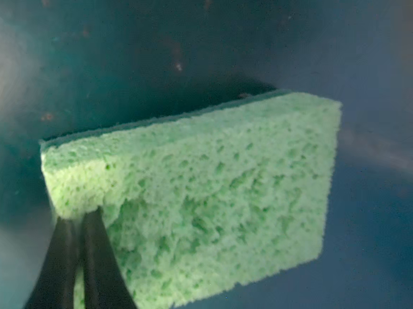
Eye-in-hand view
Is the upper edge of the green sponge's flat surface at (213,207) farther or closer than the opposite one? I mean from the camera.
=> Closer.
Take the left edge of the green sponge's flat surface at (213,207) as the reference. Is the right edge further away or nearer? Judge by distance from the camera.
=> Further away.
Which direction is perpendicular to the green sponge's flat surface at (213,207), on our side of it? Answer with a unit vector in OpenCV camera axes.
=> x=0.58, y=0.41, z=-0.71
